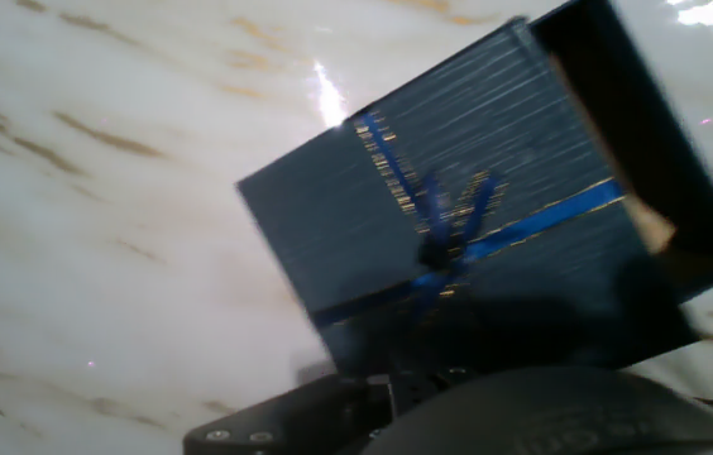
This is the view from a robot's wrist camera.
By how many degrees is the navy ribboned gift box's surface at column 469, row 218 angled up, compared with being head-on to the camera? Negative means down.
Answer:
-8
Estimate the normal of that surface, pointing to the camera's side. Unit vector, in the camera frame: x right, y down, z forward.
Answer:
(-0.19, 0.15, -0.97)
